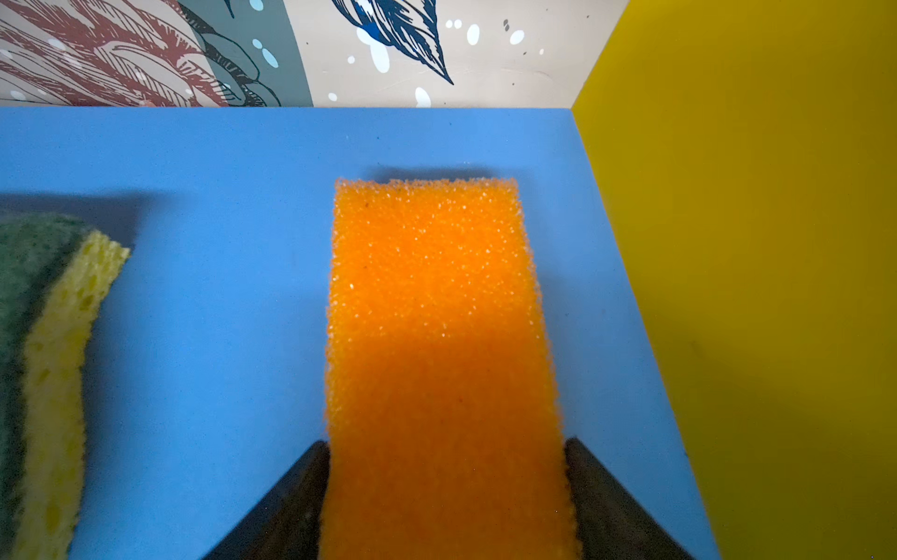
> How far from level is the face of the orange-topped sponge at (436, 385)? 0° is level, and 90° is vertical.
4 deg.
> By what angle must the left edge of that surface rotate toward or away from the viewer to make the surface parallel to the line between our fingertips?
Turn it away from the viewer by 4 deg.
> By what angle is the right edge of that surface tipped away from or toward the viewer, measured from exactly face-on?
Away by 3 deg.
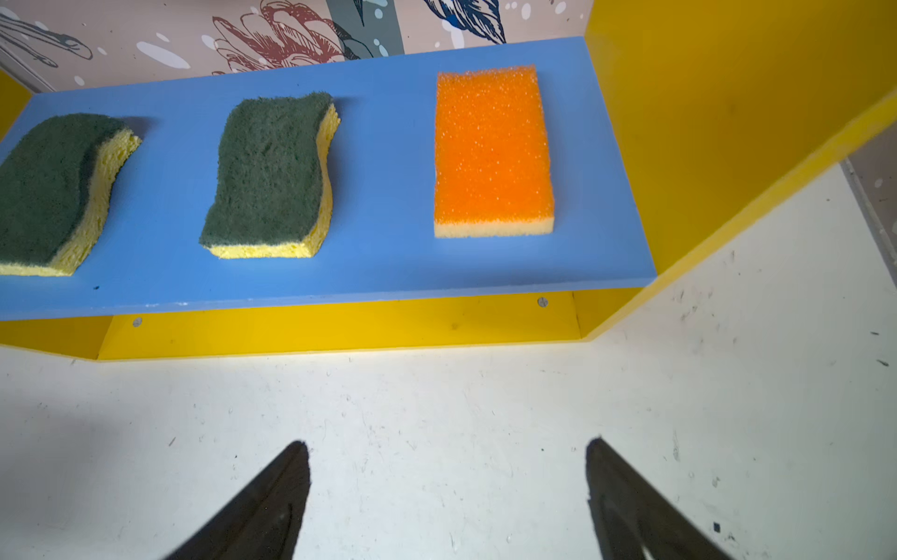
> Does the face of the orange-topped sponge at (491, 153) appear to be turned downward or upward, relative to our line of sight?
Up.
